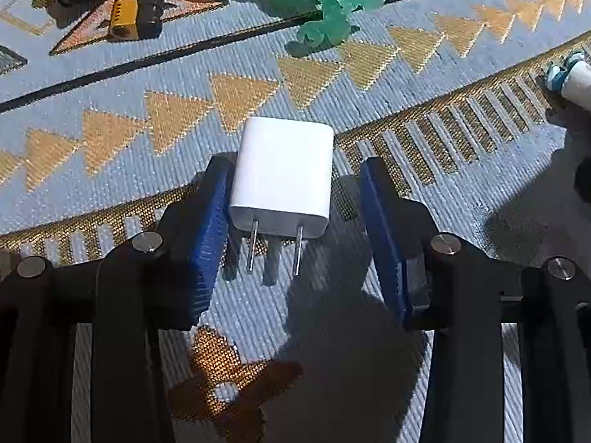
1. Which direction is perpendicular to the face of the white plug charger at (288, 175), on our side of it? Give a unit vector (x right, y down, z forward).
[0.20, -0.31, -0.93]
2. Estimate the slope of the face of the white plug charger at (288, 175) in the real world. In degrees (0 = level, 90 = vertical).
9°
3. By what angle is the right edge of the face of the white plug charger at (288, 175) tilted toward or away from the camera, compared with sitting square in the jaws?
11° away
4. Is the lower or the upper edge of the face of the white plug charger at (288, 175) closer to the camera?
Lower
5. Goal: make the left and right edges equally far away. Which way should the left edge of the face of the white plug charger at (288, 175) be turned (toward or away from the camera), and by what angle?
Turn it 12° away from the camera
